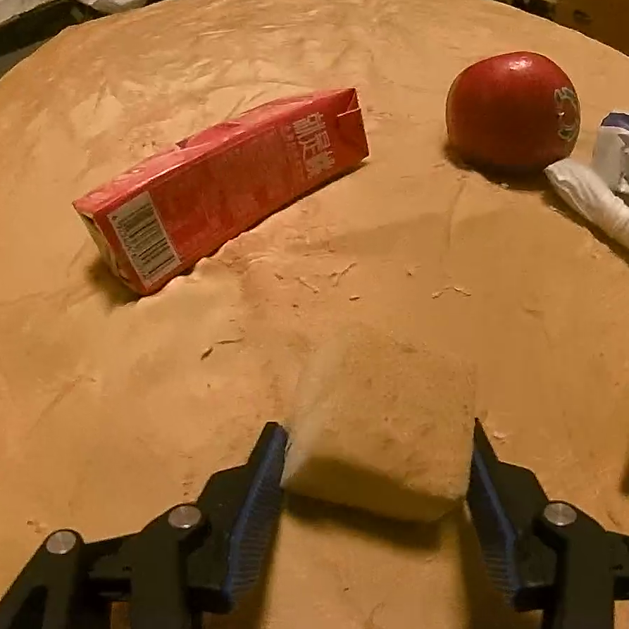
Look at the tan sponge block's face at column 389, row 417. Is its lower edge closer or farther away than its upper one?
closer

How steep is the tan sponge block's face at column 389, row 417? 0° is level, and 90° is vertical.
10 degrees

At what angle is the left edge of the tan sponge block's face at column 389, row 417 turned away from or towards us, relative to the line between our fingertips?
10 degrees towards

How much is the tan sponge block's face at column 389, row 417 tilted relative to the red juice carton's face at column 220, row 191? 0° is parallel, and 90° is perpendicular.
63 degrees

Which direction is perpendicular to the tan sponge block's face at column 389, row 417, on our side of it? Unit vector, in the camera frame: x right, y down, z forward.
(0.07, -0.55, -0.83)

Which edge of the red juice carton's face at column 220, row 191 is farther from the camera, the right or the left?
right

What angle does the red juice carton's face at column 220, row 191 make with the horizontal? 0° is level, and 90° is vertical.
73 degrees

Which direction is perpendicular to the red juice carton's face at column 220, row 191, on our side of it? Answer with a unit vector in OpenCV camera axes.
(0.65, 0.30, -0.70)

